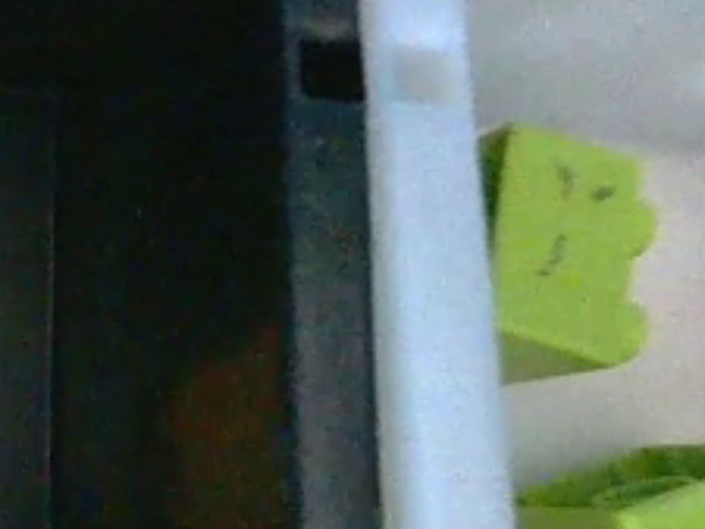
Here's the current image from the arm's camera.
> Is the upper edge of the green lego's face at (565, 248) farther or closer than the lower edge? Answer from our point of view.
Farther
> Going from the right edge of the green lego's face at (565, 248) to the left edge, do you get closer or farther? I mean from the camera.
Closer
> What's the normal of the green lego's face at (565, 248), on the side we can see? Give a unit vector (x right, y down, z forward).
[0.49, -0.20, -0.85]
